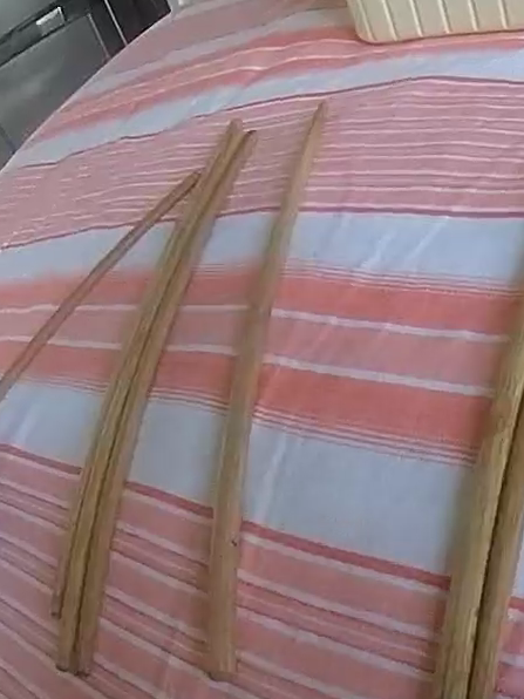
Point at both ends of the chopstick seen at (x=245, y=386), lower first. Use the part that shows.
(x=216, y=678) and (x=323, y=103)
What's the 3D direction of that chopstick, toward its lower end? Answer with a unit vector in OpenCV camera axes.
(-0.13, 0.72, -0.68)
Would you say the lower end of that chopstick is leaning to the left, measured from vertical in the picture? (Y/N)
Y
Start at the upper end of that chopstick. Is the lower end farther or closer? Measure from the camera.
closer
